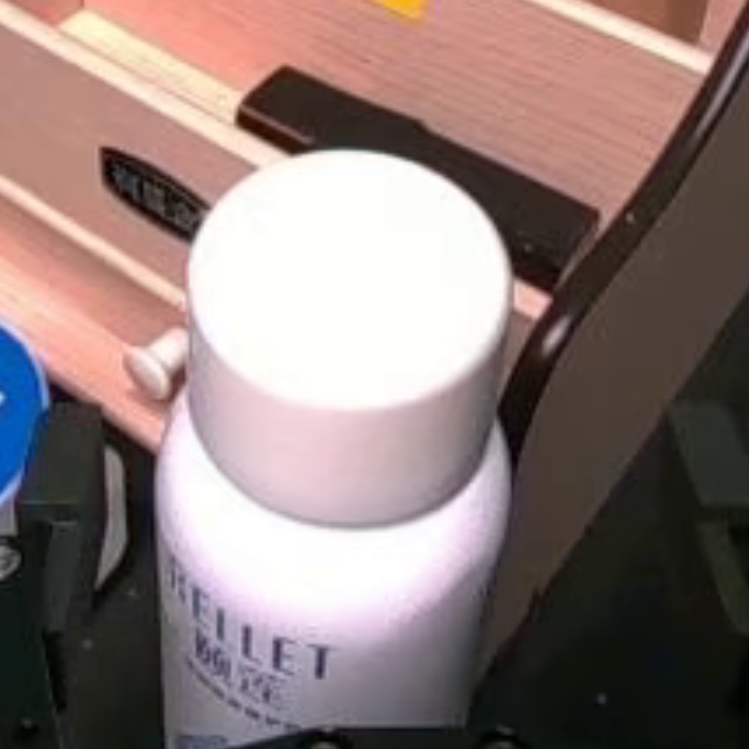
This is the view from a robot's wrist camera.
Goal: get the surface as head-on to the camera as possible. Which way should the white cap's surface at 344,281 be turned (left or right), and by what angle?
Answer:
Turn it left by 1°
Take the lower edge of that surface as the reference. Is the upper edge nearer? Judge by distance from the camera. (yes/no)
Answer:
No
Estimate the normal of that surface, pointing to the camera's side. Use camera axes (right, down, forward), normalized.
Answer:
x=0.03, y=-0.48, z=-0.88
